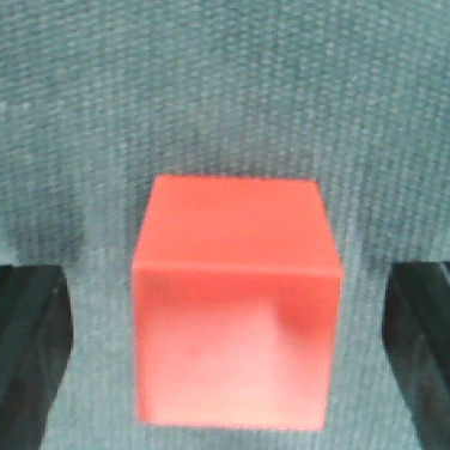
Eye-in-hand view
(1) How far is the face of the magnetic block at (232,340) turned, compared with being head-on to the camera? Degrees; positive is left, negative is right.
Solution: 3
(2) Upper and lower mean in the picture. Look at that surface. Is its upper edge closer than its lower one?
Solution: Yes.
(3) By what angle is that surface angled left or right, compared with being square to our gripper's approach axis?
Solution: 4° left.
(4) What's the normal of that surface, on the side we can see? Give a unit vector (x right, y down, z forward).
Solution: (-0.05, 0.47, -0.88)
